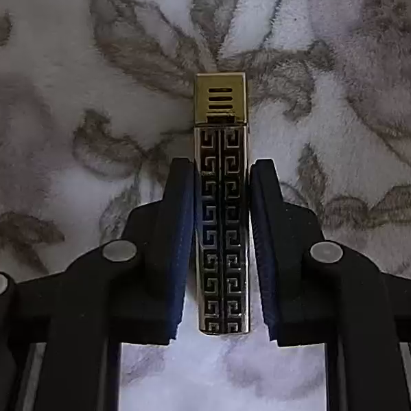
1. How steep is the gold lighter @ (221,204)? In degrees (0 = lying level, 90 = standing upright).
3 degrees
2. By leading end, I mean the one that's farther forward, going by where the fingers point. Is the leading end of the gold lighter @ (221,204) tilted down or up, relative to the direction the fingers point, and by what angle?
58 degrees up
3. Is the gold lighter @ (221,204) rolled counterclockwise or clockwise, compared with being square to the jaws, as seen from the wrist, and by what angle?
0 degrees
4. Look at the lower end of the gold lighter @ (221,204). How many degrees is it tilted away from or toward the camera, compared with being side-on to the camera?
4 degrees away from the camera
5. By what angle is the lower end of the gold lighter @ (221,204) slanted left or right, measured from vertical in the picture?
0 degrees
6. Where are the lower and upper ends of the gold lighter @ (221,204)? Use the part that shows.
(221,333) and (221,73)
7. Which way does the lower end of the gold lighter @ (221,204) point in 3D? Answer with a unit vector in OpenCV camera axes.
x=0.00, y=1.00, z=0.06
